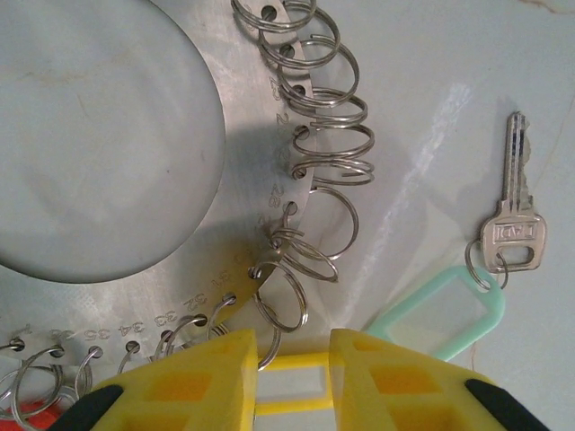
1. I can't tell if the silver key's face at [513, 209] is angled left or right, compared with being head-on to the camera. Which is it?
right
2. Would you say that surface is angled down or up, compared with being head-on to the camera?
down
